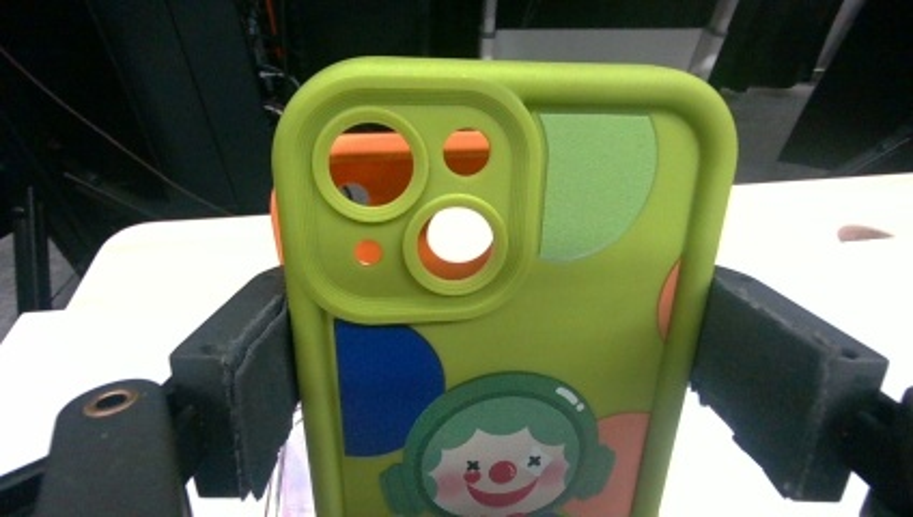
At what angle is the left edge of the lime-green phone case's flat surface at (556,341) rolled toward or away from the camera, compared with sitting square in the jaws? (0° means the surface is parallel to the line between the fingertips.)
toward the camera by 6°
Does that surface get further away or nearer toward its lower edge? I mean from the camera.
further away
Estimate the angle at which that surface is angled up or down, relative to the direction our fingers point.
0°
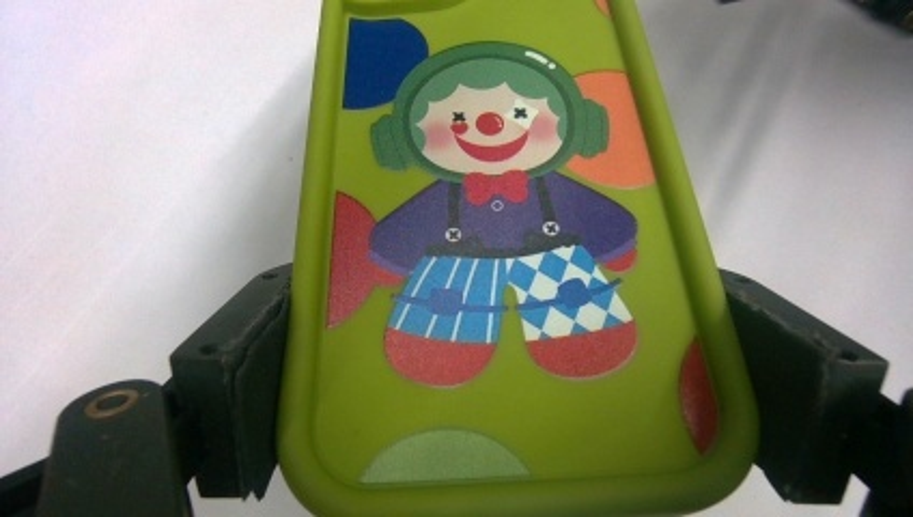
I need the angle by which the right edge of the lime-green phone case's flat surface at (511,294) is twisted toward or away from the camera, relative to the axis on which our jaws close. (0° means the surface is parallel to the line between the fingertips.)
toward the camera by 1°
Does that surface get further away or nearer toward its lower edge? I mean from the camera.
nearer
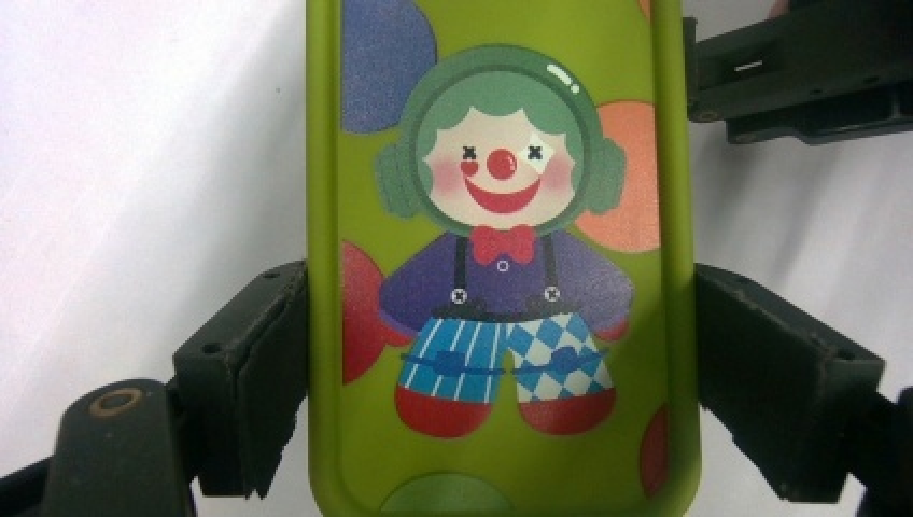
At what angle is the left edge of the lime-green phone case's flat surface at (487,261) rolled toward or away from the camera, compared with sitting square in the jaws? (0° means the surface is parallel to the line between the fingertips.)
toward the camera by 2°
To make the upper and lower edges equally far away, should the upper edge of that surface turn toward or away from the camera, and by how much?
turn it toward the camera by 2°
